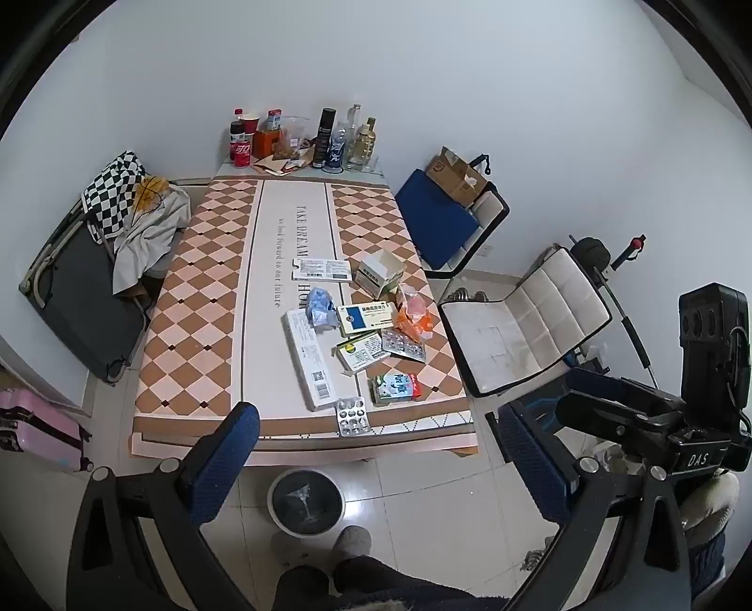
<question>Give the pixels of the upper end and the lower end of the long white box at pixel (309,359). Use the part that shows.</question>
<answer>(293,309) and (326,409)</answer>
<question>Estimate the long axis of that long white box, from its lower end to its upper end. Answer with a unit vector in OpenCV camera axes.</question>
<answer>(-0.39, -0.77, 0.50)</answer>
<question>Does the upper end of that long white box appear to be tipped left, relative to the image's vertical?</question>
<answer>yes</answer>
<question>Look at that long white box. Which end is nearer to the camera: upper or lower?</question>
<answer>the lower end</answer>
